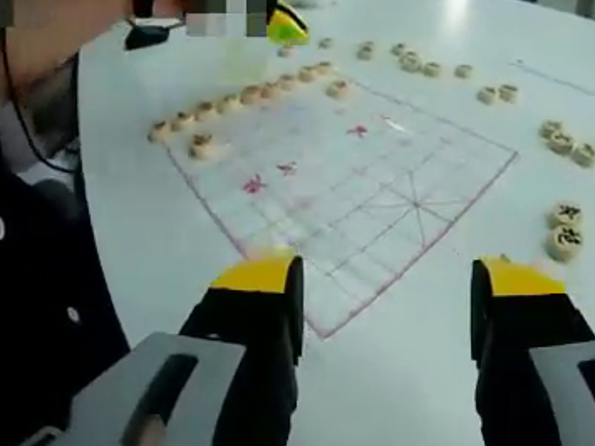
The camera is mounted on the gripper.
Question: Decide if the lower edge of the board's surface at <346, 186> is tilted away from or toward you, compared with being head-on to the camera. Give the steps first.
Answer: Normal (right, down, forward): x=-0.12, y=-0.68, z=-0.73
Result: Toward me.

